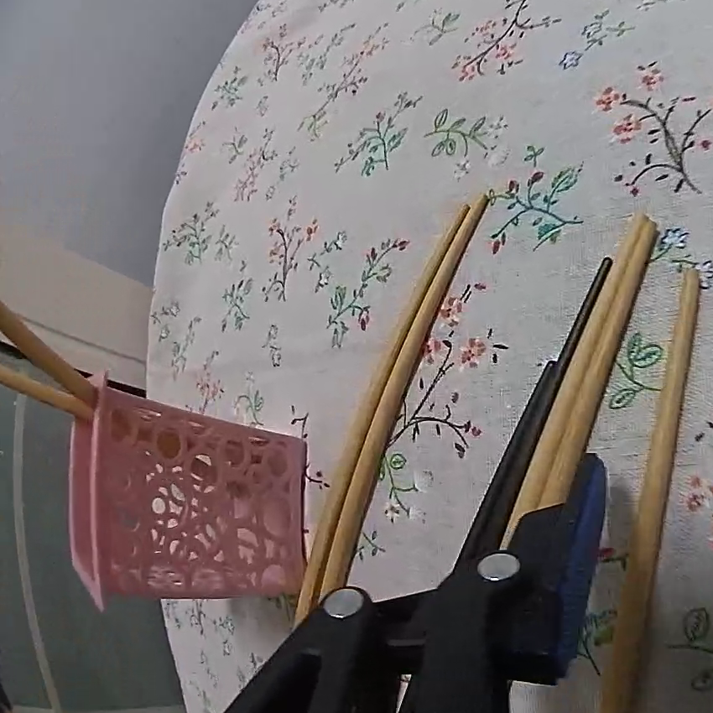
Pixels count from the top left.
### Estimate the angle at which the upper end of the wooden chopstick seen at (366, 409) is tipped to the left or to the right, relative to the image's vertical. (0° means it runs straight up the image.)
Right by 22 deg.

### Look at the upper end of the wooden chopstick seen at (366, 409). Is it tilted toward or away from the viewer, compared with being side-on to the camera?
Toward.

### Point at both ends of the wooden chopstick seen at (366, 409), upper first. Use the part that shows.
(465, 205) and (300, 624)

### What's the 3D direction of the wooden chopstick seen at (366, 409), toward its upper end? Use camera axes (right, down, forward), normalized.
[0.42, -0.90, -0.15]

